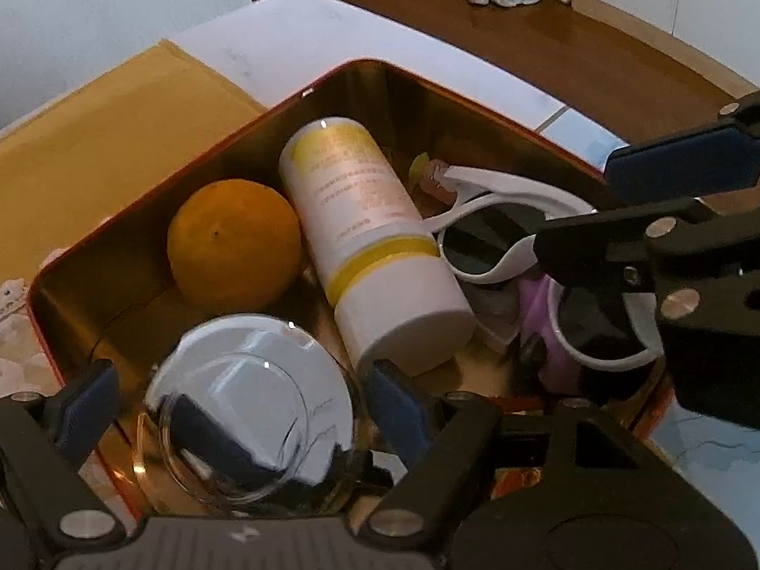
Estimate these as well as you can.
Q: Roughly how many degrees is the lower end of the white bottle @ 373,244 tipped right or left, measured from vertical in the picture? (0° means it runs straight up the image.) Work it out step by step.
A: Ends: lower 422,372; upper 319,118
Result: Right by 22 degrees
